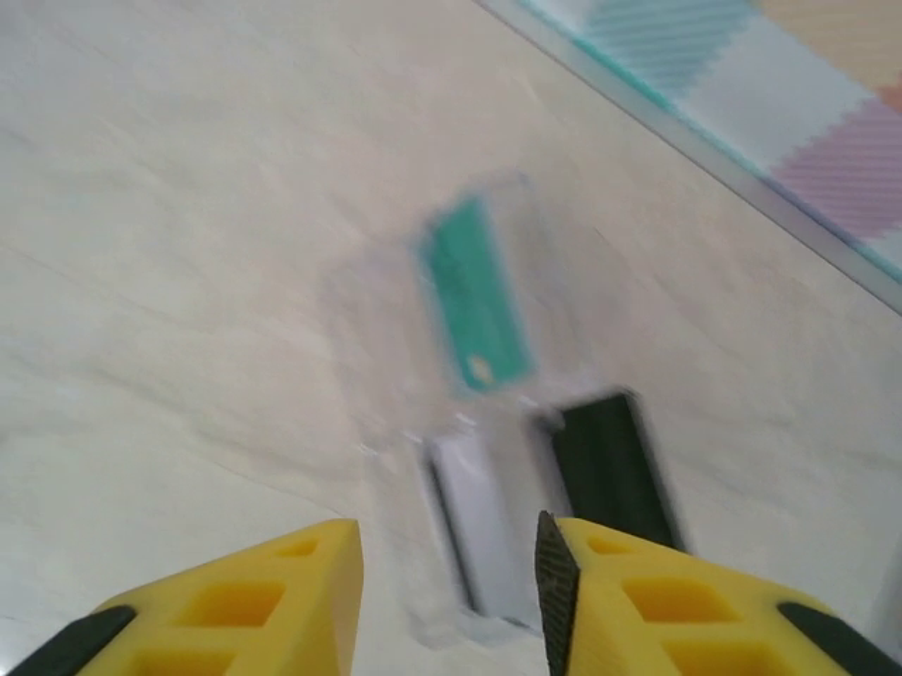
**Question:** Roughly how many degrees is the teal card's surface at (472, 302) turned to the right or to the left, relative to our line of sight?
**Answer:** Left by 48°

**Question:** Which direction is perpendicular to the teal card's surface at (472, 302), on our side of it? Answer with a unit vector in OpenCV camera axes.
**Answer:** (-0.77, 0.14, -0.62)

